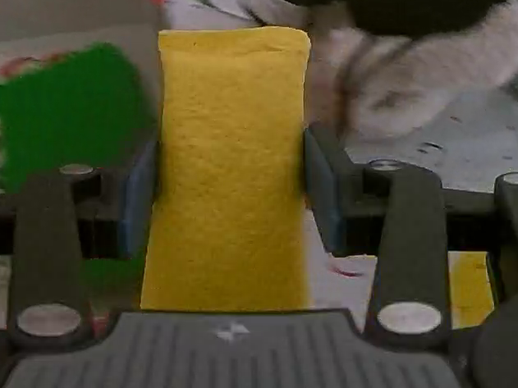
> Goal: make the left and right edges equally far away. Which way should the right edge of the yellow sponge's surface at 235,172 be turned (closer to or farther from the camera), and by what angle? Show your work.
Normal (right, down, forward): (0.05, -0.24, -0.97)
Result: turn it 1° closer to the camera
